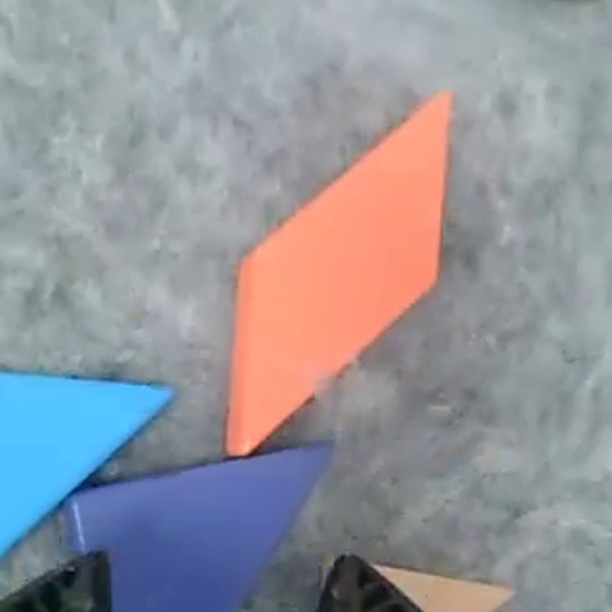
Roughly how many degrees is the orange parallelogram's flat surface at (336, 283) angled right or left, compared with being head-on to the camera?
24° right

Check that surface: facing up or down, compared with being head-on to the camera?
up

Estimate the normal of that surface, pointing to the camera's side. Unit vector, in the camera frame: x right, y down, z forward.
(0.37, -0.14, -0.92)

